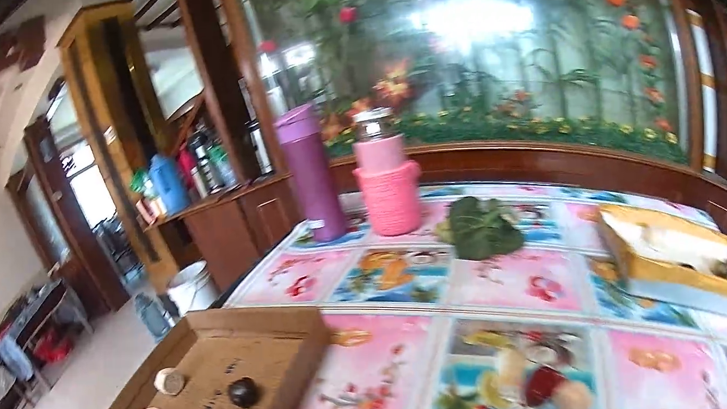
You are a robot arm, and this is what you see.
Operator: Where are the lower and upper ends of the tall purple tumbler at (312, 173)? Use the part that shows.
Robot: (332, 240) and (292, 107)
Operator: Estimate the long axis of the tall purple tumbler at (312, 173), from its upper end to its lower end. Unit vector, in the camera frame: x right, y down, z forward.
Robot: [0.22, 0.94, 0.27]
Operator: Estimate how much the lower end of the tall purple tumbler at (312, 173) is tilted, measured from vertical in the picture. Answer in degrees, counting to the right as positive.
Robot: 16
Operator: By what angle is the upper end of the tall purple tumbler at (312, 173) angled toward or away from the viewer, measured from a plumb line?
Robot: Away from the viewer by 1 degree.
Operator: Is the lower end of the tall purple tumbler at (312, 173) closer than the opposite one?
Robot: No.
